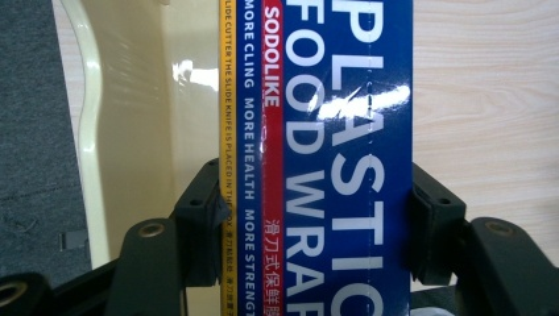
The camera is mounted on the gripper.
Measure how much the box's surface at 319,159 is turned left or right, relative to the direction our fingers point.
right by 4 degrees
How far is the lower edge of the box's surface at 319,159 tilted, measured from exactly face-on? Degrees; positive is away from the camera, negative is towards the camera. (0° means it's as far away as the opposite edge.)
2
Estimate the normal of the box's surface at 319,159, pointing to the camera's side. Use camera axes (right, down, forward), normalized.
(0.06, 0.02, -1.00)
